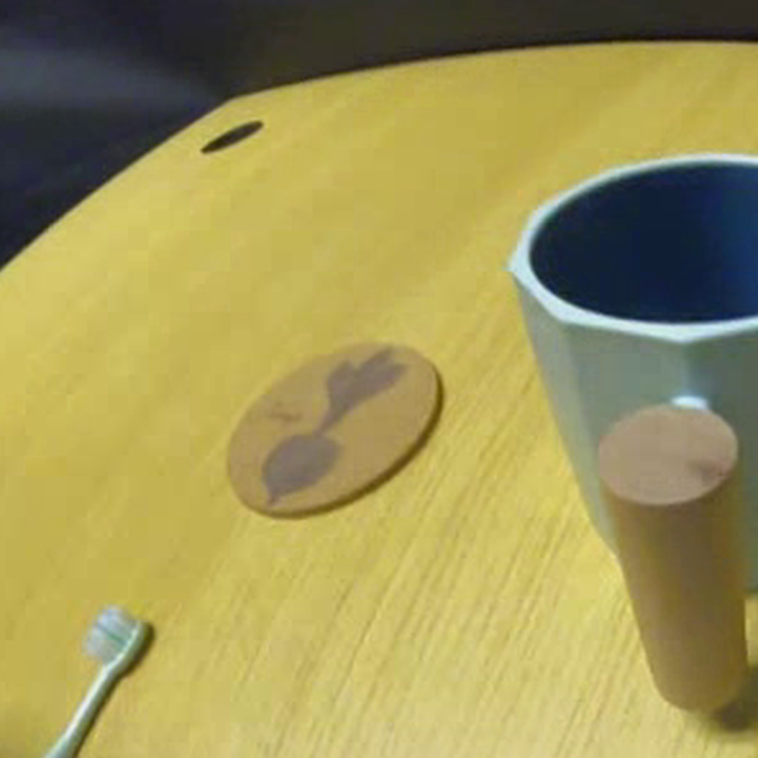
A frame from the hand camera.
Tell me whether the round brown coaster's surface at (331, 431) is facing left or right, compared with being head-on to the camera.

left

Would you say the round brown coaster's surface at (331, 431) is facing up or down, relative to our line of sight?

up

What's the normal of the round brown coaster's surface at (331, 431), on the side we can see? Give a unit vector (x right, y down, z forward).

(-0.35, -0.73, -0.59)

